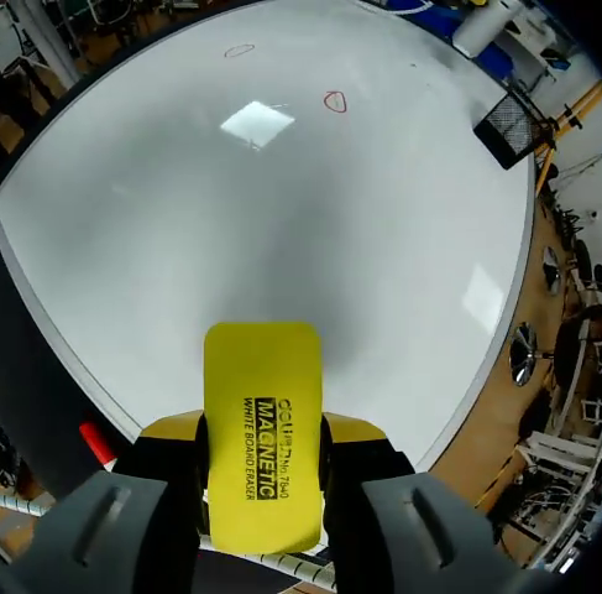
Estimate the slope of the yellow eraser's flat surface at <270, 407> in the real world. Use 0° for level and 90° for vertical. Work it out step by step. Normal (right, down, forward): [0.15, -0.41, -0.90]
Up: [0.14, -0.14, -0.98]
Result: 16°
